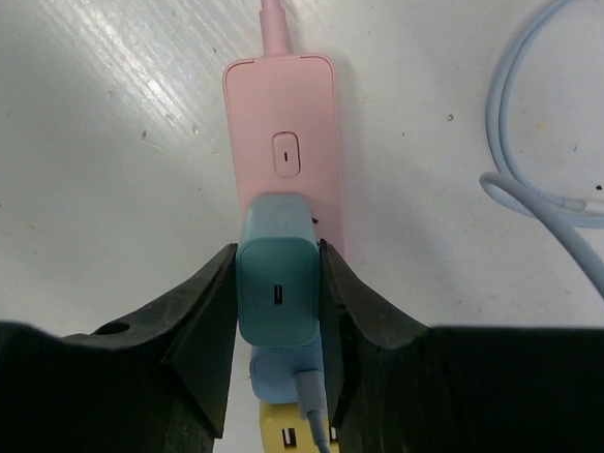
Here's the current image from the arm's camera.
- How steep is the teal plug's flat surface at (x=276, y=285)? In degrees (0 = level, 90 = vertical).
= 5 deg
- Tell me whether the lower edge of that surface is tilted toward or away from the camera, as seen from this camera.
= away from the camera
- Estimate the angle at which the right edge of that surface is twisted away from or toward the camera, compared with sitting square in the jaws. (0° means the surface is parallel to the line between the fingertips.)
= away from the camera by 2 deg
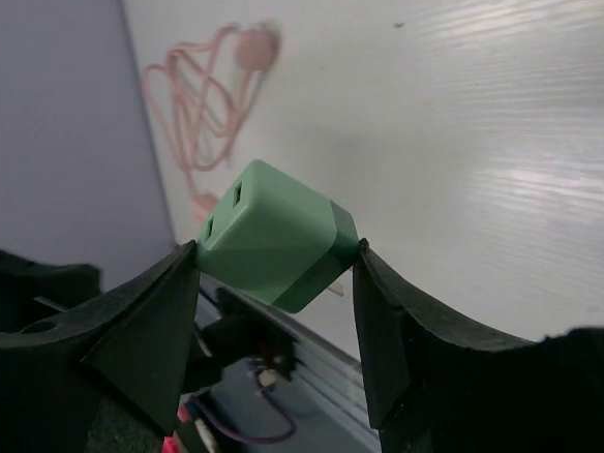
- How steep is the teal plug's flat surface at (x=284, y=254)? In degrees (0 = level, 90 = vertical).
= 55 deg
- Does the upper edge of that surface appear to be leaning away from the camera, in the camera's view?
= no
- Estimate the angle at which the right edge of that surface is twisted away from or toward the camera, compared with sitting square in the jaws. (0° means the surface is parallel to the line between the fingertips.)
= away from the camera by 2 deg
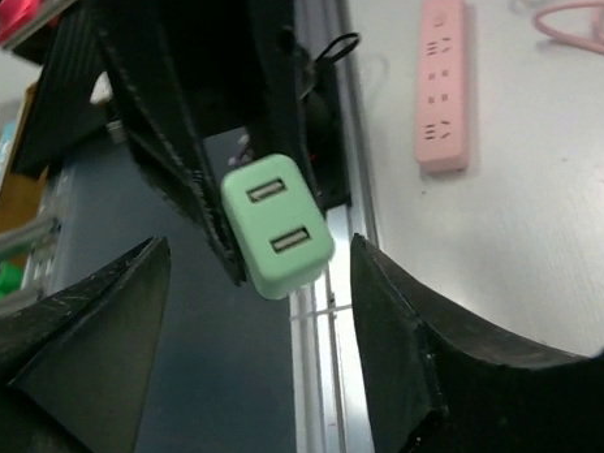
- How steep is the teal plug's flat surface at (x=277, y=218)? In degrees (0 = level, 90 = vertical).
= 36 deg
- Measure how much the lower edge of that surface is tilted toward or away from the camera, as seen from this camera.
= toward the camera by 18 deg
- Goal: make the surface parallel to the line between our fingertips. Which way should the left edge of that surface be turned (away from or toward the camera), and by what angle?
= turn it away from the camera by 2 deg
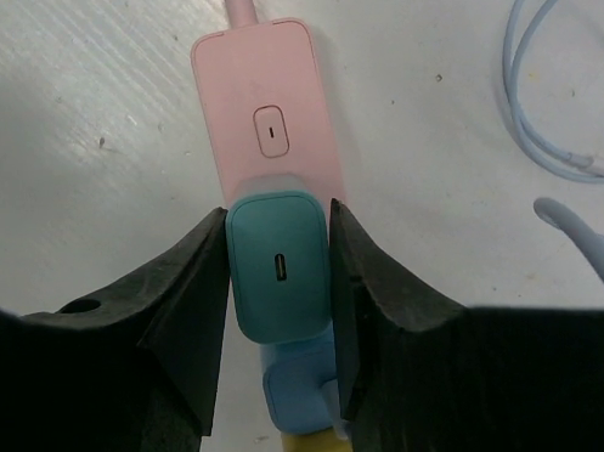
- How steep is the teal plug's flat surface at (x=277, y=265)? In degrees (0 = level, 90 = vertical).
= 2 deg
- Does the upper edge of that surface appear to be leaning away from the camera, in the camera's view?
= no
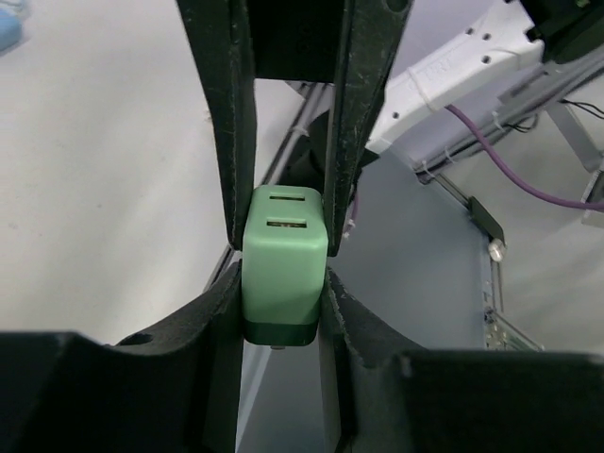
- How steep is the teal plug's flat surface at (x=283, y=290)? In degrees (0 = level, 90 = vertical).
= 63 deg
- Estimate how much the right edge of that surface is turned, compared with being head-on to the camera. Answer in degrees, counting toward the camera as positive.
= 4
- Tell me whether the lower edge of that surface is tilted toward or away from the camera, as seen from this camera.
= away from the camera
